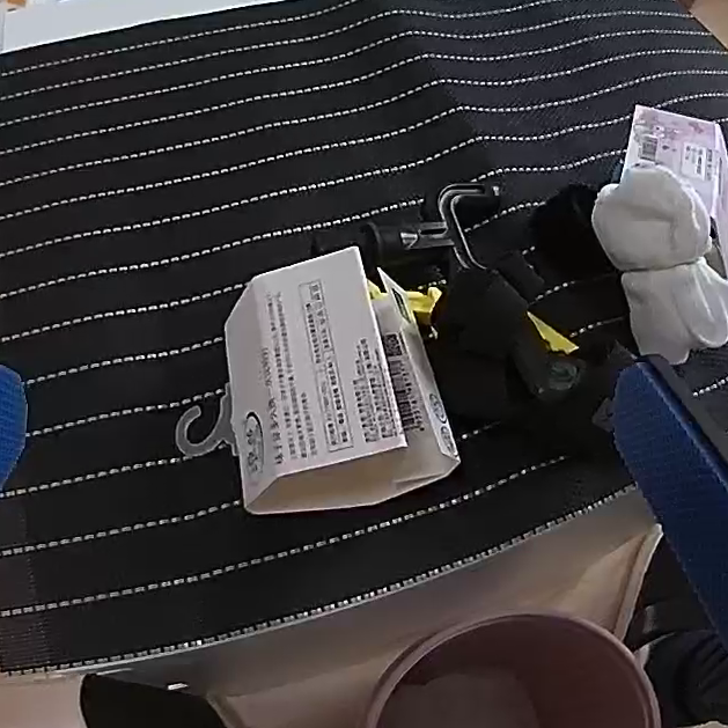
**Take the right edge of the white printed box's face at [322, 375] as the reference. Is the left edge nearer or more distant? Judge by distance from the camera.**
more distant

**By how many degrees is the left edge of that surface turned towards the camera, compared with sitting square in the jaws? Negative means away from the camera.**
-14

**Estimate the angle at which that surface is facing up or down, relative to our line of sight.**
up by 24°

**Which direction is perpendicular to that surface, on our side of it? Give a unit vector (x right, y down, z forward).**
(-0.18, -0.41, -0.89)

